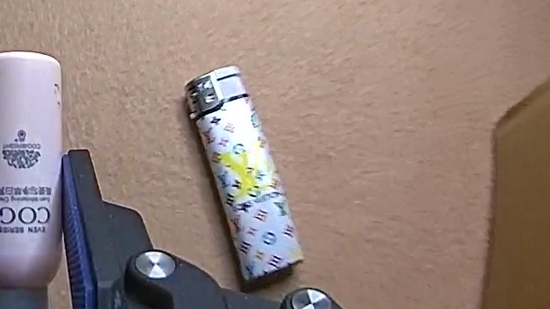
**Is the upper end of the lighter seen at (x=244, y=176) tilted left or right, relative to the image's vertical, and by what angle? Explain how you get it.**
Ends: upper (x=207, y=72); lower (x=275, y=281)
Result: 18° left

